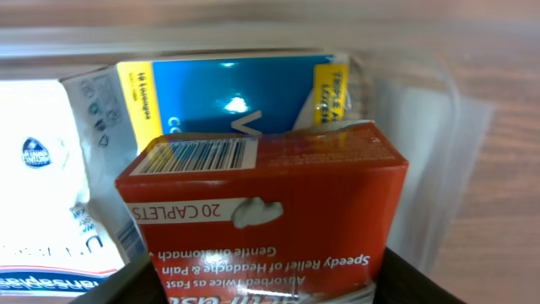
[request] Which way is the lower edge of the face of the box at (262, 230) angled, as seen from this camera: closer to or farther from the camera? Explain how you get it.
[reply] Normal (right, down, forward): [0.03, 0.38, -0.92]
Result: Farther.
